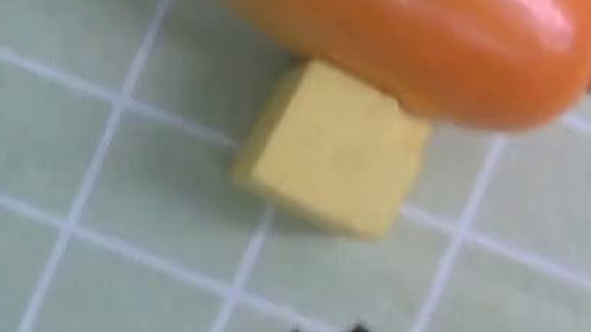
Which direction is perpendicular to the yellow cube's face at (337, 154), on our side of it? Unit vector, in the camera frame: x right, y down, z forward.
(0.21, -0.02, -0.98)
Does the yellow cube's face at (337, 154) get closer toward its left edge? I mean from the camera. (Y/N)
Y
